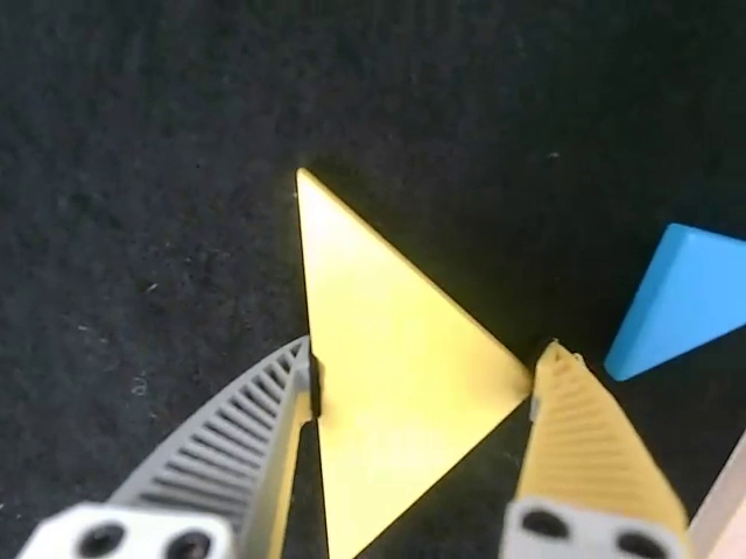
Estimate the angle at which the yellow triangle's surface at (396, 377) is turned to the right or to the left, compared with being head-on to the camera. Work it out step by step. Normal (right, down, forward): (-0.05, 0.34, -0.94)
Result: 1° to the left
